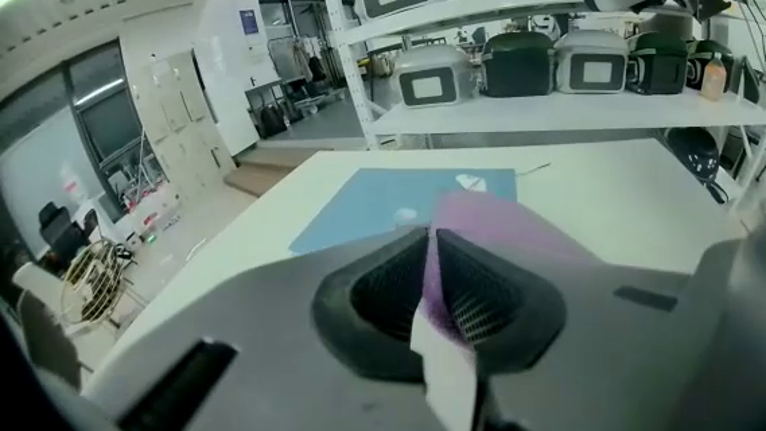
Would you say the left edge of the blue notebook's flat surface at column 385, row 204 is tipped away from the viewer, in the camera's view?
Yep
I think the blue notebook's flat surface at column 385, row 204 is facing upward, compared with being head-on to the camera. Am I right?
Yep
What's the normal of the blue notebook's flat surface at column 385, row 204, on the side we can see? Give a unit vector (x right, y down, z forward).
(-0.31, -0.67, -0.67)
